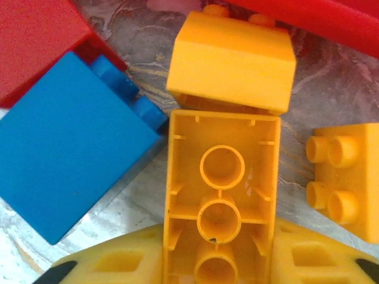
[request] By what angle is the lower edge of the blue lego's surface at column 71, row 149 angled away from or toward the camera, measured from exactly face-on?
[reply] 0°
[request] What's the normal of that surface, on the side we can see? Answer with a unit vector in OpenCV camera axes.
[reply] [-0.04, -0.03, -1.00]
